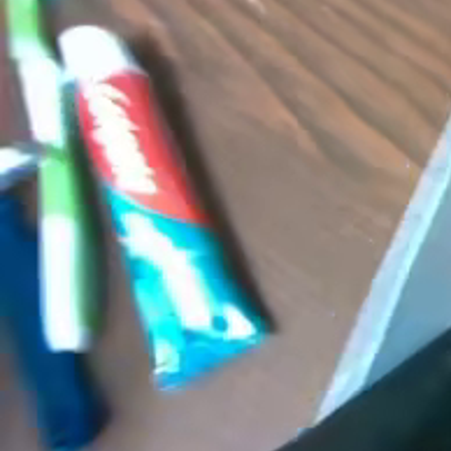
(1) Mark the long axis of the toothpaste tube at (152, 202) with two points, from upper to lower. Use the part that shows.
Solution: (92, 25) and (210, 372)
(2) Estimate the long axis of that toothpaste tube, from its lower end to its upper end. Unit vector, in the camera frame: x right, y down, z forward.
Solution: x=-0.30, y=-0.89, z=0.35
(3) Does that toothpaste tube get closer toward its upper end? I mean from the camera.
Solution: no
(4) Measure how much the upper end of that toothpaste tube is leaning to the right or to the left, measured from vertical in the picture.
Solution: 19° to the left
